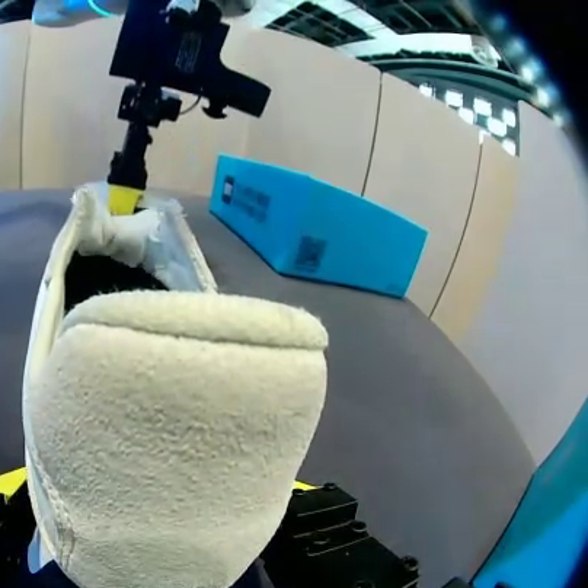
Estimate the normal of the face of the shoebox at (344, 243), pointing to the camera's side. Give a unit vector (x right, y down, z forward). [0.46, 0.48, -0.74]
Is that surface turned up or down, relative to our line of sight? down
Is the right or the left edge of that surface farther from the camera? the right edge
